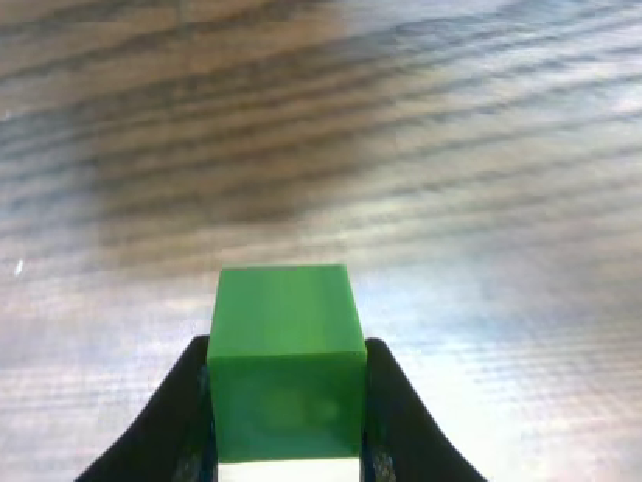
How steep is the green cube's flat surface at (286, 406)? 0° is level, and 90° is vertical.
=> 9°
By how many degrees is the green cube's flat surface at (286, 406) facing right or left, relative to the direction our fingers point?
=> 1° right
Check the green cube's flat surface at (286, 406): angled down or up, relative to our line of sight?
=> down
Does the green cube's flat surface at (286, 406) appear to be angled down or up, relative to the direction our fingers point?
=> up
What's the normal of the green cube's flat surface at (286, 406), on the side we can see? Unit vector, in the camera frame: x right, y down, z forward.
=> (0.05, 0.32, -0.95)
